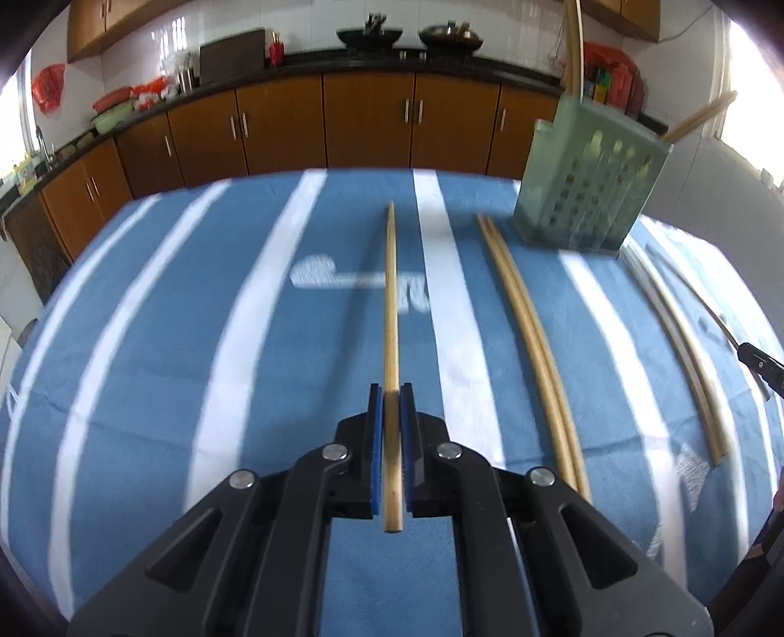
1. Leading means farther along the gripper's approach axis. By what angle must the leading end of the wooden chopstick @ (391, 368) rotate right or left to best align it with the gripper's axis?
0 deg
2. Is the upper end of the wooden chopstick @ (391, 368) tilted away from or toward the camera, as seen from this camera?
away
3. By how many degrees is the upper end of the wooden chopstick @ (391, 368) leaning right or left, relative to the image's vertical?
1 deg left
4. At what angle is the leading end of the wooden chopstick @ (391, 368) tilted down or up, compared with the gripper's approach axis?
32 deg up
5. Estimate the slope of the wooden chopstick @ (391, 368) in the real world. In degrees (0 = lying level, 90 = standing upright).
3 deg
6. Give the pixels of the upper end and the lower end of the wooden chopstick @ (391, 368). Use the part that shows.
(390, 202) and (393, 532)
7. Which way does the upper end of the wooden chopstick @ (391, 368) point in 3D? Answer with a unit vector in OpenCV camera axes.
(-0.01, -0.73, 0.68)
